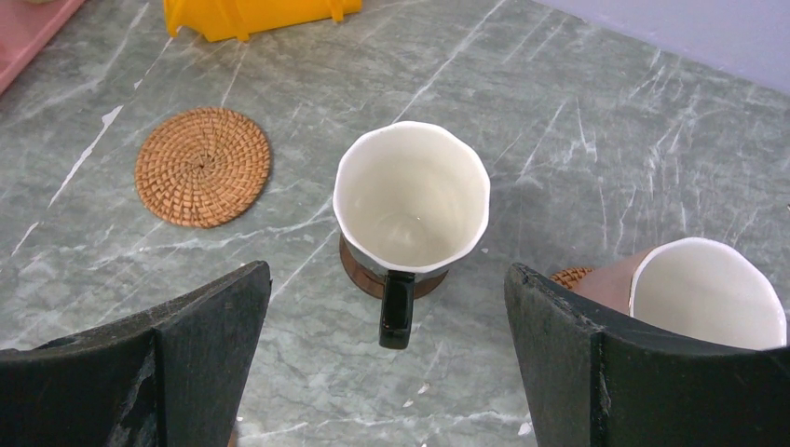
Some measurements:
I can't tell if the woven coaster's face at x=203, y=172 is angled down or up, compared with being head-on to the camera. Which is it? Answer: up
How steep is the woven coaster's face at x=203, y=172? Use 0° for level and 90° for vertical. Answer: 0°
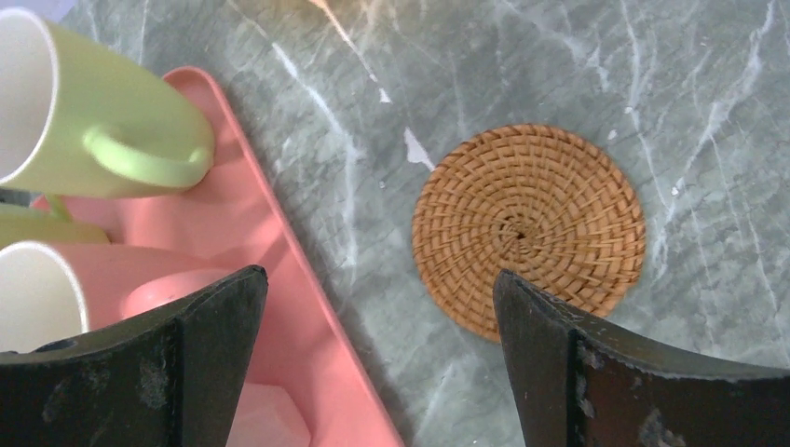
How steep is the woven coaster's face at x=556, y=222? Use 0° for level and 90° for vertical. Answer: 1°
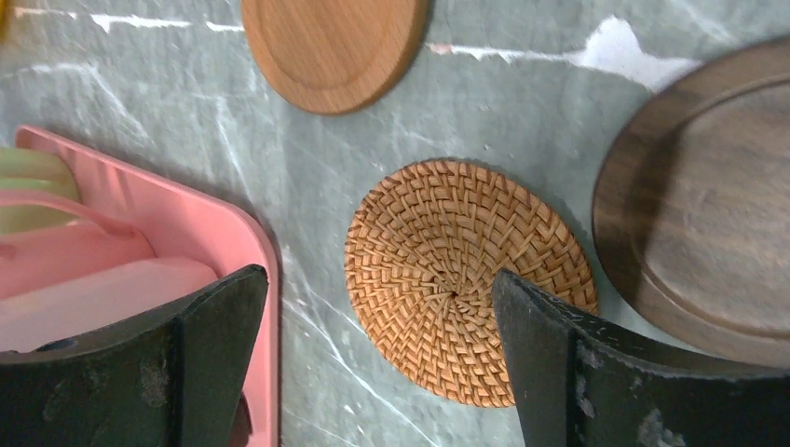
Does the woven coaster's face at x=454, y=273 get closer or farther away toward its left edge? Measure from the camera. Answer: farther away
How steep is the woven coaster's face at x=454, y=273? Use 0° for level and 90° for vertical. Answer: 3°
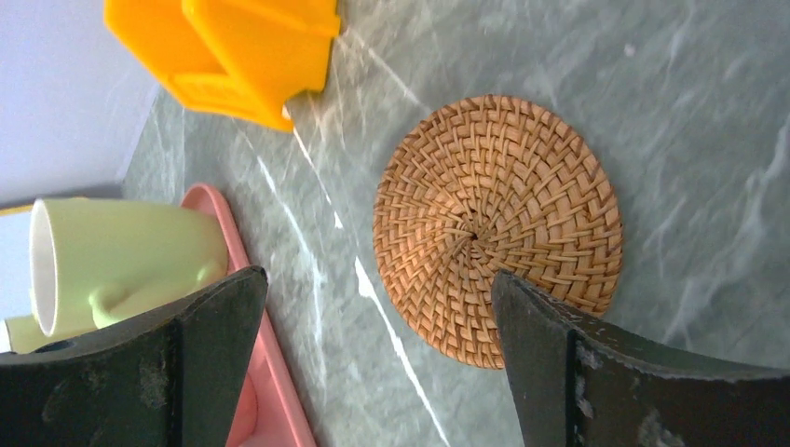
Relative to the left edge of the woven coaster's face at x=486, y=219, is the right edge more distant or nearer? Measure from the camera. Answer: nearer
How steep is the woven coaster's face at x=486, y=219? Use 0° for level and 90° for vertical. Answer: 7°
